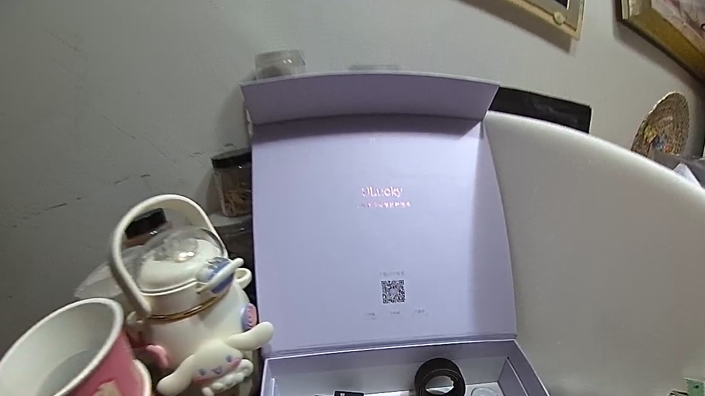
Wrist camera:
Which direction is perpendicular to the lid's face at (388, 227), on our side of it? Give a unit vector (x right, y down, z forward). x=0.05, y=-0.38, z=-0.92
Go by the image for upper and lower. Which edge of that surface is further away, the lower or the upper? Upper
